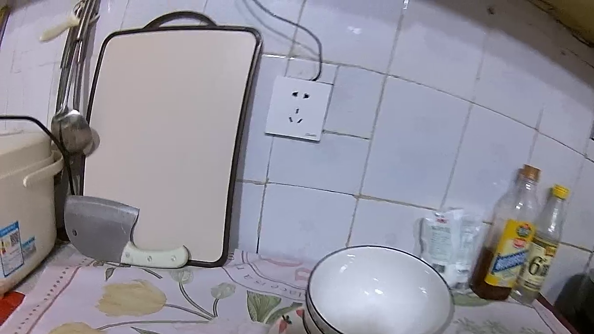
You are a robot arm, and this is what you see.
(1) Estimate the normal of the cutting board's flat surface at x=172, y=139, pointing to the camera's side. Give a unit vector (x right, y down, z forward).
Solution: (0.01, 0.03, -1.00)
